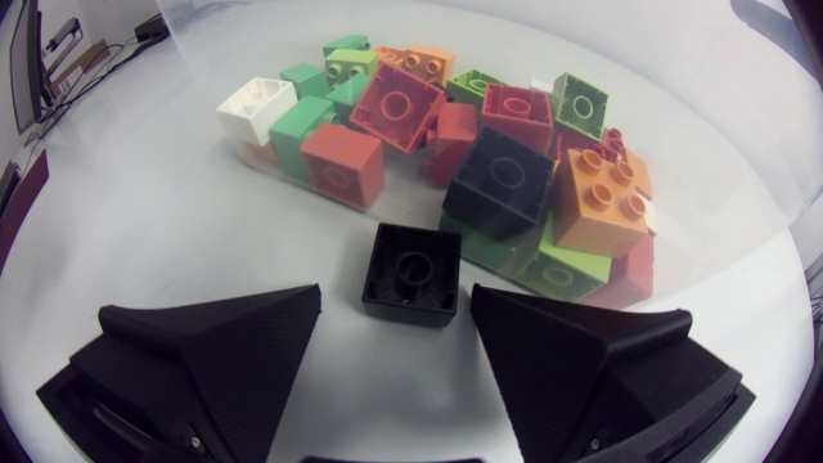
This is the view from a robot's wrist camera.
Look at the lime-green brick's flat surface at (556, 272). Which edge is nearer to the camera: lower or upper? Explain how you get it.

Normal (right, down, forward): [-0.48, 0.75, -0.45]
Result: Upper.

